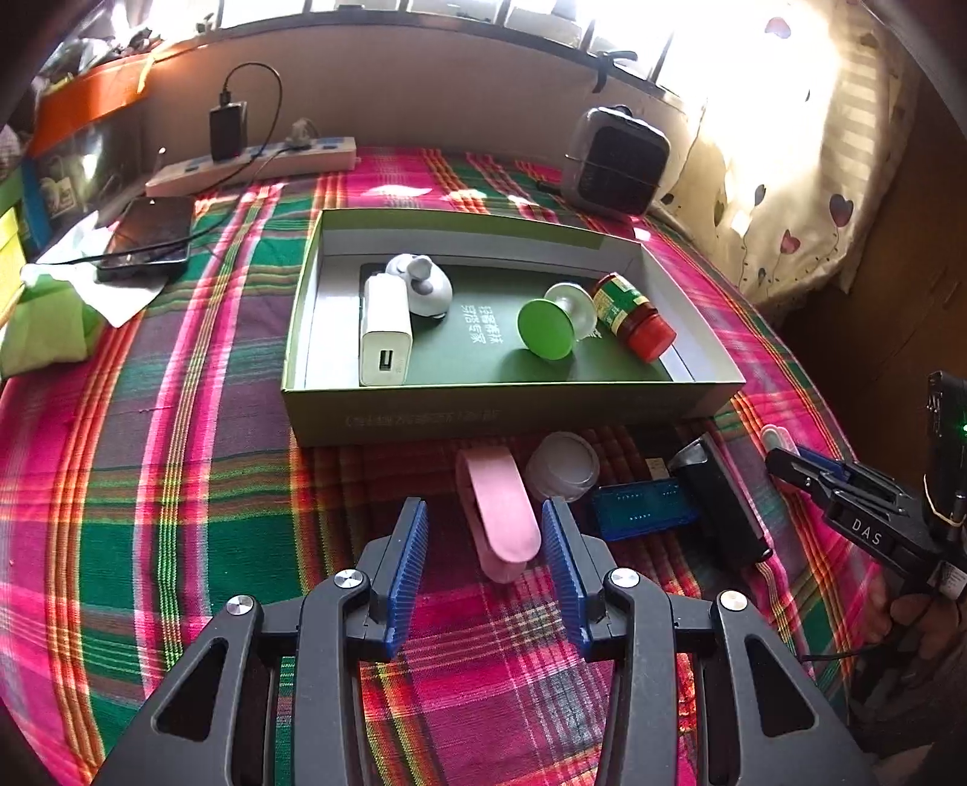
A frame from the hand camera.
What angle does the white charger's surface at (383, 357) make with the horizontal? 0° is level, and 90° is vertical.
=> 87°
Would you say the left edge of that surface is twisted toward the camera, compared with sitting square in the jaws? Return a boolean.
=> True
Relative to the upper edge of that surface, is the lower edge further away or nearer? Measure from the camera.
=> Further away
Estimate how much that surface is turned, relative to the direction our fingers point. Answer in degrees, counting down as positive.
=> 37
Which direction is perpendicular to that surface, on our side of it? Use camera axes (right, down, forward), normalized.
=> (0.17, 0.75, -0.64)
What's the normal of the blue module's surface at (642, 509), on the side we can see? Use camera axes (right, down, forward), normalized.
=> (0.24, -0.57, -0.78)
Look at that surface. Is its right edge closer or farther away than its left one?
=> Farther away
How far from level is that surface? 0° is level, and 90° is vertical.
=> 4°
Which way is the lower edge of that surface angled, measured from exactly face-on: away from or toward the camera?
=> Toward
